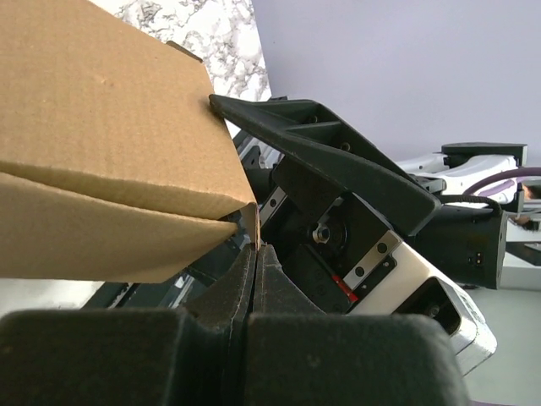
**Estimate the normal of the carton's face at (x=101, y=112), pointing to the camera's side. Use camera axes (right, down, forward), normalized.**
(0.56, -0.60, -0.58)

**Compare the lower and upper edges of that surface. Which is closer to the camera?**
the lower edge

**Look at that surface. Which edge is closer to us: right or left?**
the left edge

